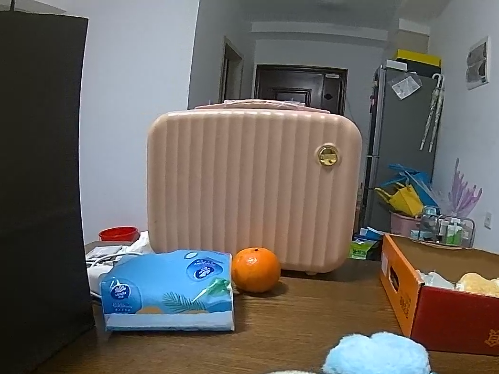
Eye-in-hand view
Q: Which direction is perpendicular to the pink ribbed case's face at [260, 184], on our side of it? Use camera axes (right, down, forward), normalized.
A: (-0.16, 0.09, -0.98)
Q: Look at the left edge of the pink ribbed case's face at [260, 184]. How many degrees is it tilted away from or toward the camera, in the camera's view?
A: 8° away
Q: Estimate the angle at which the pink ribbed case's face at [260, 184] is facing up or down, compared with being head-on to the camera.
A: 5° down
